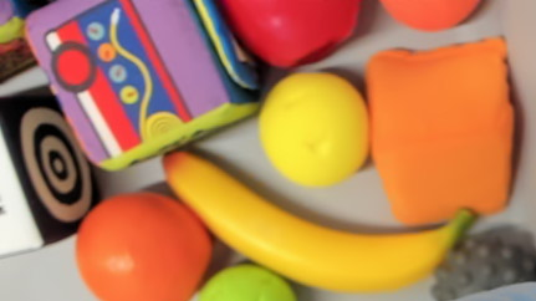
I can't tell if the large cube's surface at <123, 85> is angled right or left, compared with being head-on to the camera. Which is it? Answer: Left.
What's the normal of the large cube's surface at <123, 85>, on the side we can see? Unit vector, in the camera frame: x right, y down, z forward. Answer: (-0.18, 0.10, -0.98)
